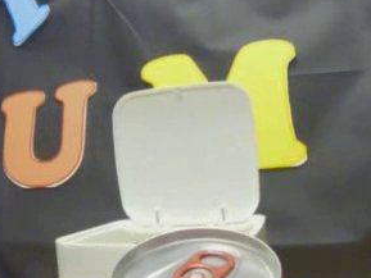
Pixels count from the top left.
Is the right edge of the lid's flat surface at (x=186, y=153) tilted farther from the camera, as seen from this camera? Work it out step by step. Normal (right, down, forward): [-0.28, -0.02, -0.96]
Result: No.
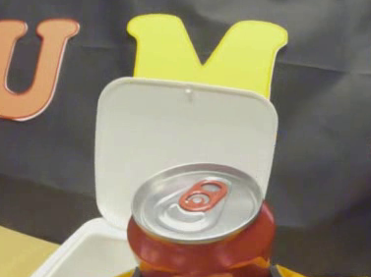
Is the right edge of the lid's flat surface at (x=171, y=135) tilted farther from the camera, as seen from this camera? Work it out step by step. Normal (right, down, forward): [-0.10, 0.20, -0.97]
Result: No.
